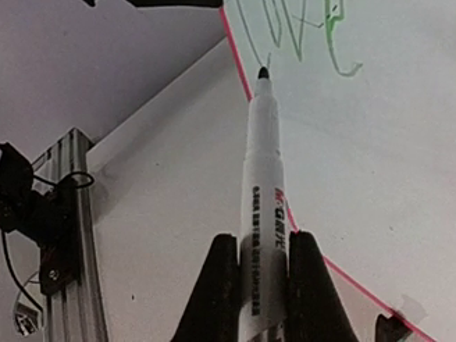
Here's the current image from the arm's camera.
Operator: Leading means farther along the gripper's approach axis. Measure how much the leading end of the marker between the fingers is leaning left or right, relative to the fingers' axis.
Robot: 0 degrees
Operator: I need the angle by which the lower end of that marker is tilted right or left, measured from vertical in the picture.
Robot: 0 degrees
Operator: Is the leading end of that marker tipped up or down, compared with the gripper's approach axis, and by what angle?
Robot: down by 3 degrees
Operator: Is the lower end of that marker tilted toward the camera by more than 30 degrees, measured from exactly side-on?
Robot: yes
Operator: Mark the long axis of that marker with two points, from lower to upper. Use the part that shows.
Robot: <265, 341> and <263, 68>
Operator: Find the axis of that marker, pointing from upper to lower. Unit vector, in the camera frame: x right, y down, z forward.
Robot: (-0.06, 0.68, -0.73)
